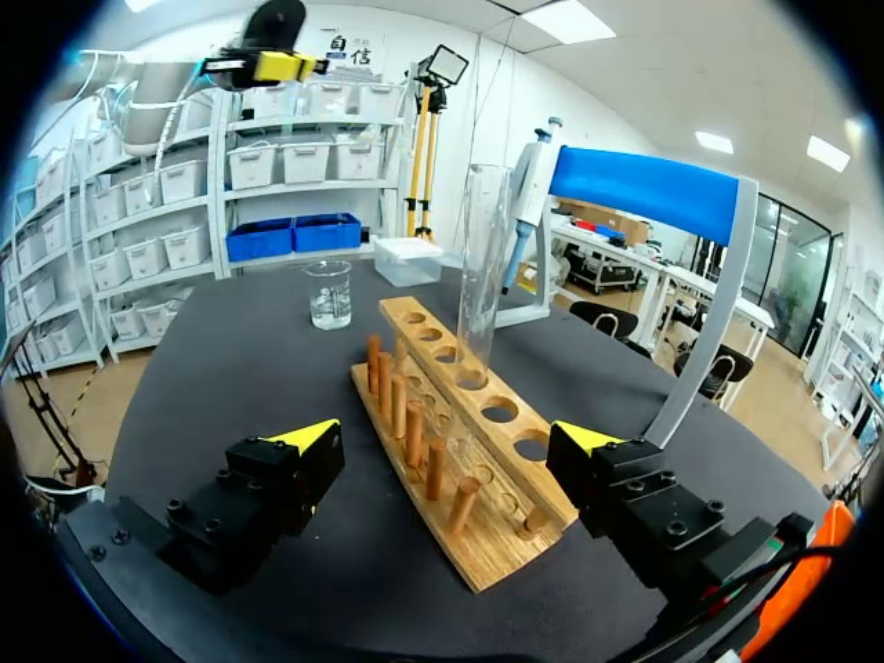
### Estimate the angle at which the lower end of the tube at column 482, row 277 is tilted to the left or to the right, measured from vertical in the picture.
left by 6 degrees

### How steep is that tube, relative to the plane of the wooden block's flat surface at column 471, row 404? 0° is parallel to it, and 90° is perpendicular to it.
89 degrees

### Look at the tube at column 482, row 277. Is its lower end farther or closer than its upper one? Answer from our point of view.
farther

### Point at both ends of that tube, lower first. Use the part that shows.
column 468, row 389 and column 492, row 165

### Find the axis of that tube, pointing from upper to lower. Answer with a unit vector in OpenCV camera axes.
(-0.05, 0.87, 0.49)

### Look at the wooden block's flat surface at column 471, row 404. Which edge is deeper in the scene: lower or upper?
upper

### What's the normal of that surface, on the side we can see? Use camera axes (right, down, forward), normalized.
(0.05, -0.87, -0.50)

